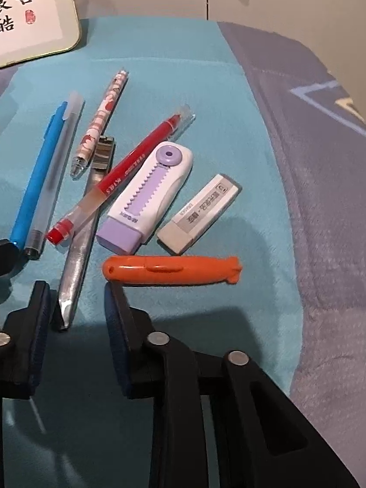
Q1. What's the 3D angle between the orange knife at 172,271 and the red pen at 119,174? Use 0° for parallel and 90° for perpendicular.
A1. 54°

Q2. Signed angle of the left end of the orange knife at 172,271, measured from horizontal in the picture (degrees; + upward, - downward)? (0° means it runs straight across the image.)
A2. 1

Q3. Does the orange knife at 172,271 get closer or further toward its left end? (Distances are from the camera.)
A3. Closer

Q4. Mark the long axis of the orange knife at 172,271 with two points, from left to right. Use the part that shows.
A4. 102,269 and 242,270

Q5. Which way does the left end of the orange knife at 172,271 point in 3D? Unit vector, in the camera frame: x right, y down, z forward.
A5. x=-0.98, y=-0.02, z=-0.20

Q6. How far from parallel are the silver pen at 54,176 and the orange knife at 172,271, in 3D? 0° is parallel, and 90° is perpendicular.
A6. 87°

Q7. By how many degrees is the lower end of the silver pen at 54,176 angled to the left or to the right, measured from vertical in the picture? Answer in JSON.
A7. {"direction": "left", "degrees": 16}

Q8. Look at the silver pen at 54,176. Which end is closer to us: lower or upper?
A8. The lower end

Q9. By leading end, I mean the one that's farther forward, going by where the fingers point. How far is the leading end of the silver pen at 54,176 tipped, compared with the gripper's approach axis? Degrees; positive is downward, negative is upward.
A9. -44

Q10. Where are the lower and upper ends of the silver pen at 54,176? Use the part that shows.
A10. 31,259 and 79,93

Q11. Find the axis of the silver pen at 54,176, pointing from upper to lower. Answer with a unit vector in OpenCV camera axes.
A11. x=0.03, y=0.89, z=-0.46

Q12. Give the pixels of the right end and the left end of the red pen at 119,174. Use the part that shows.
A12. 188,106 and 50,243

